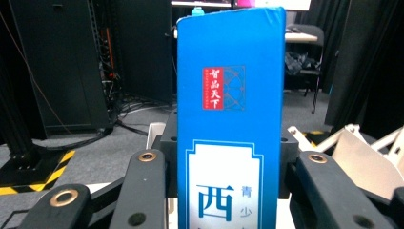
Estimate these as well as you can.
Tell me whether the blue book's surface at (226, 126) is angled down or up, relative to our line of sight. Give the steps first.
Normal (right, down, forward): [-0.21, 0.12, -0.97]
Result: down
